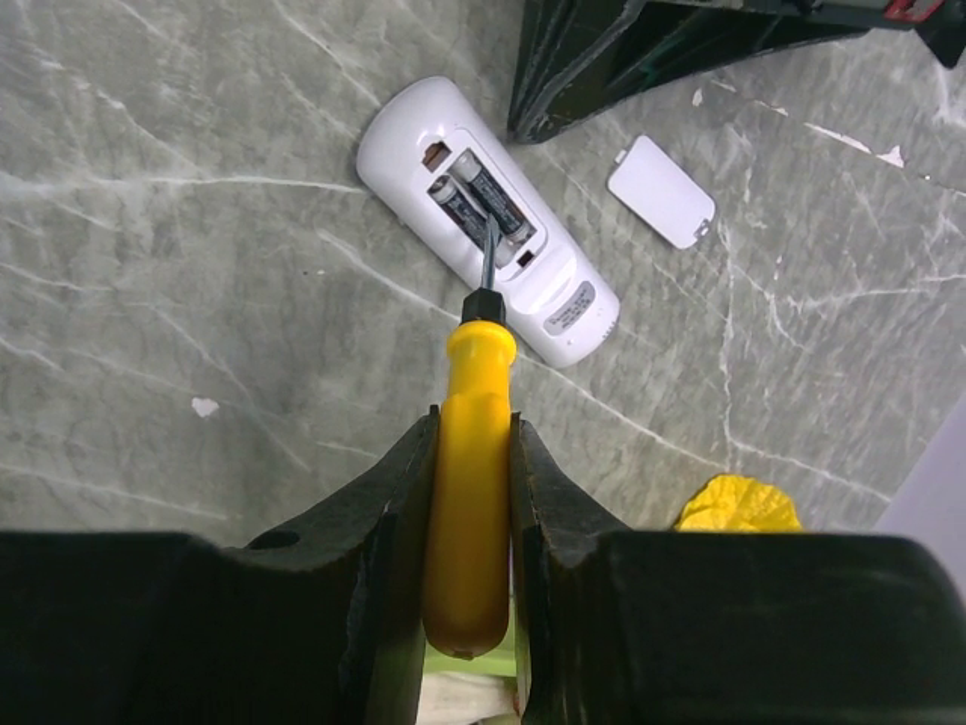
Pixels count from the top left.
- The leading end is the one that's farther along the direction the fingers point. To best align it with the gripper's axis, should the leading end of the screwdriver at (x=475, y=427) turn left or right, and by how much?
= Turn it left by 1 deg.
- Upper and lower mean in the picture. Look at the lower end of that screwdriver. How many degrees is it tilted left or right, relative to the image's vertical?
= Left by 4 deg.
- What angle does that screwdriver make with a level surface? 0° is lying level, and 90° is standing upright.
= 60 deg.
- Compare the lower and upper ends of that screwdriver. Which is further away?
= The upper end.
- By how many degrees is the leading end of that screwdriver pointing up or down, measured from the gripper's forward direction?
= Down by 7 deg.
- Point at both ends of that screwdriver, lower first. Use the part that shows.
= (x=458, y=657) and (x=490, y=215)
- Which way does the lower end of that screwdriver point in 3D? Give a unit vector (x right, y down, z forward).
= [-0.05, 0.69, -0.72]
